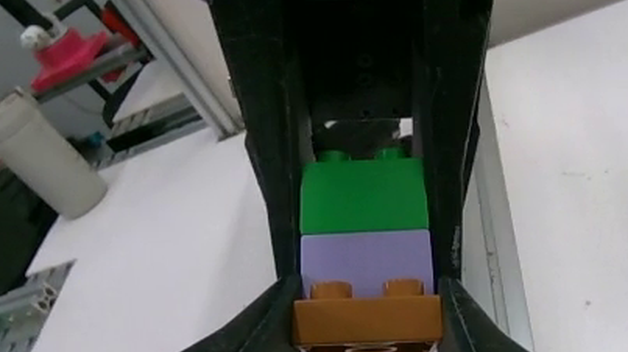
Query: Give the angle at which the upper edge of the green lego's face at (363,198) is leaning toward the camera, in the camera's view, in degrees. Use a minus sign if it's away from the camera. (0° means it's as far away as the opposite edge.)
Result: -26
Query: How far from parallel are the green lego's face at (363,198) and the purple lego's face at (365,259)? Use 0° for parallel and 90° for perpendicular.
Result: 3 degrees.
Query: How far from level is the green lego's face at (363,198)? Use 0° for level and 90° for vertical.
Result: 31 degrees.
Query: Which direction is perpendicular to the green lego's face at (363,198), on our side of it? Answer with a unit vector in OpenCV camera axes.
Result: (-0.13, -0.47, -0.87)
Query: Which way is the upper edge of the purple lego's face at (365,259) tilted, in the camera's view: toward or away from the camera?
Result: Away.
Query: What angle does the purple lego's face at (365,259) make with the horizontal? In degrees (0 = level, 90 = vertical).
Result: 33 degrees.
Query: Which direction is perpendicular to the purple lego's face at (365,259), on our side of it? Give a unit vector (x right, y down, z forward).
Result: (-0.13, -0.43, -0.89)
